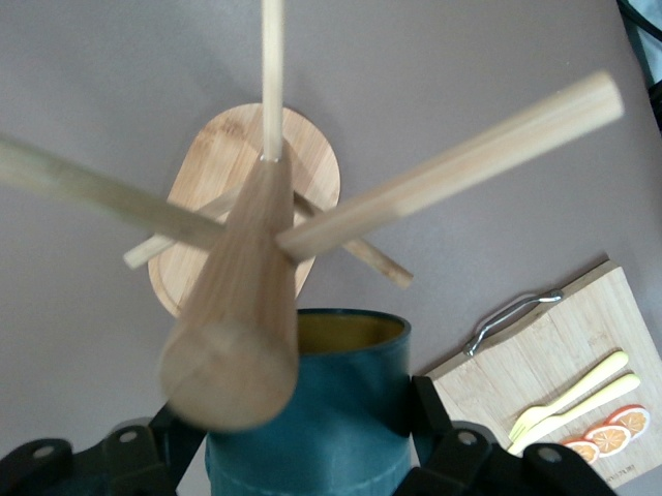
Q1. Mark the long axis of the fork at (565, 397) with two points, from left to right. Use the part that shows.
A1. (506, 435) and (628, 356)

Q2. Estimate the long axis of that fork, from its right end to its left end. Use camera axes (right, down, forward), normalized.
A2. x=-0.75, y=0.63, z=0.20

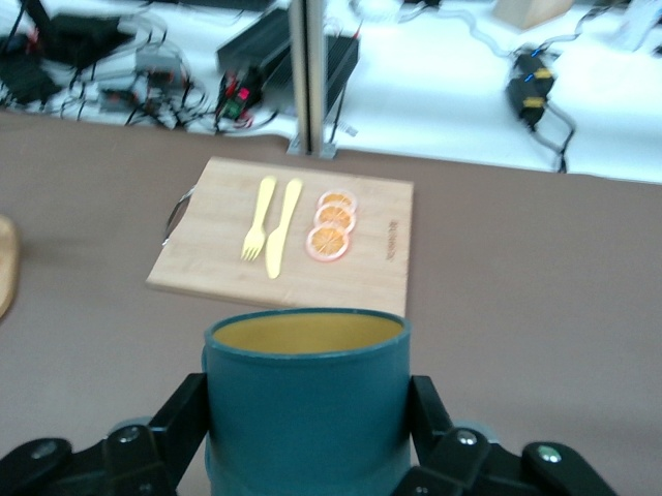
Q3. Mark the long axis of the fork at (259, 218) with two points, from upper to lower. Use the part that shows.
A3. (269, 175) and (249, 261)

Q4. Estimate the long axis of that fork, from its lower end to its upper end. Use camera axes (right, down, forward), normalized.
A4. x=0.08, y=-0.81, z=0.59

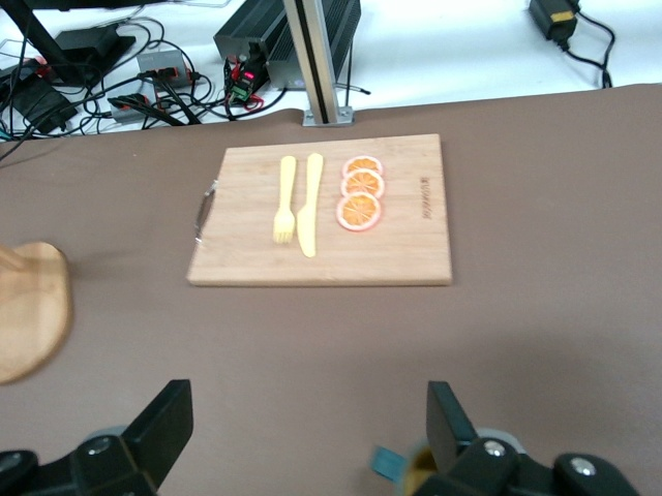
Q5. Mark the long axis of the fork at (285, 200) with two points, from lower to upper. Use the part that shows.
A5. (282, 243) and (288, 156)

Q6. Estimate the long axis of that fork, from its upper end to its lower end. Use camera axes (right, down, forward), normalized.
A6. x=0.00, y=0.85, z=-0.52

